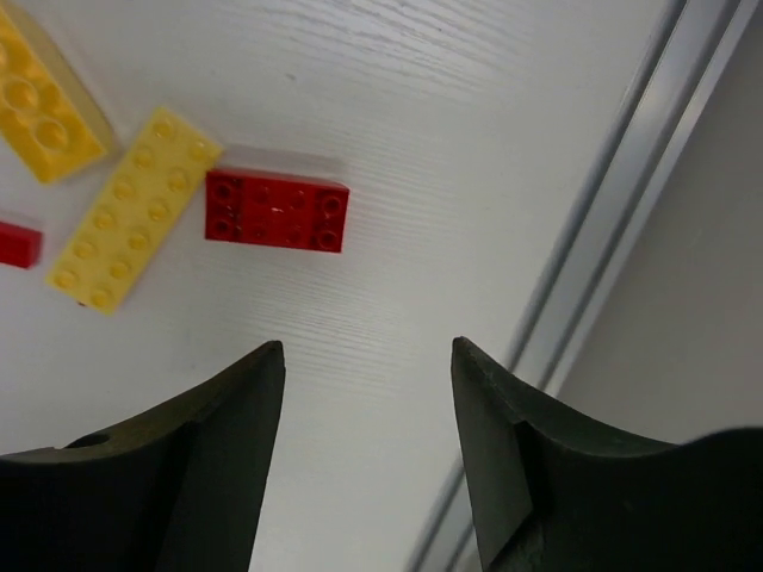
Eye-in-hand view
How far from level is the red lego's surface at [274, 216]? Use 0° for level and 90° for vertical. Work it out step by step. Normal (right, down, forward): x=0.18, y=0.35, z=-0.92
Up: x=0.16, y=0.40, z=-0.90
Result: 3 degrees
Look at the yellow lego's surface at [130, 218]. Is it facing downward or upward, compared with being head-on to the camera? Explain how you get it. Normal (right, down, forward): x=0.25, y=0.33, z=-0.91
Result: downward
